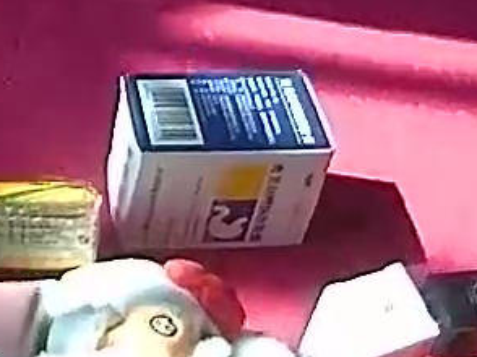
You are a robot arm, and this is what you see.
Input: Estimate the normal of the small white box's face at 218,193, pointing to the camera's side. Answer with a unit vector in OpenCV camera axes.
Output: (0.22, 0.65, -0.73)
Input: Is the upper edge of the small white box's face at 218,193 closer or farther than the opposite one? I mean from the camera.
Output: closer
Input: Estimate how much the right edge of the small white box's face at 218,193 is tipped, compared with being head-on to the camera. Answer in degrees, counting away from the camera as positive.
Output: 15
